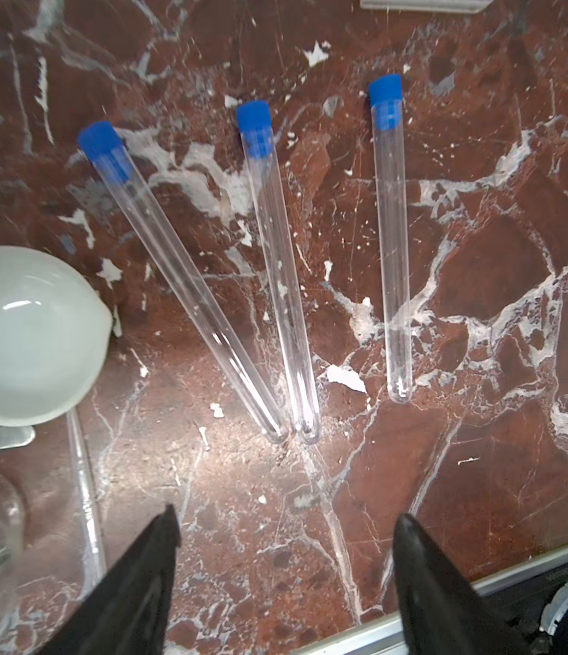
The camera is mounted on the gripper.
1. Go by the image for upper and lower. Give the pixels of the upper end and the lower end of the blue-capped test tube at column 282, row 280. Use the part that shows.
column 252, row 101 and column 309, row 443
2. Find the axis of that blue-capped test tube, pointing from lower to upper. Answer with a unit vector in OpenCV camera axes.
x=-0.18, y=-0.97, z=-0.19
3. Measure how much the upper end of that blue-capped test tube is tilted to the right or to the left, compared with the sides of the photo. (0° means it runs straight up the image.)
9 degrees to the left.
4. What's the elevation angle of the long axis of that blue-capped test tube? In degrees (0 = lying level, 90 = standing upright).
1 degree.
